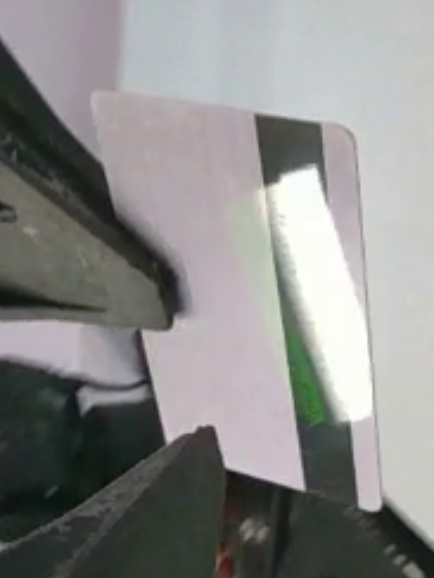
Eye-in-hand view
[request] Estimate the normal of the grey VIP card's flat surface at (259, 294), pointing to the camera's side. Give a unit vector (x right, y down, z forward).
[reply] x=-0.64, y=0.42, z=-0.64
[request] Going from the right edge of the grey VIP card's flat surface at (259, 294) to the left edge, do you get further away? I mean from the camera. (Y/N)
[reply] Y
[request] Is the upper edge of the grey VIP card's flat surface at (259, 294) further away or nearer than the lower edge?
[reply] Nearer.
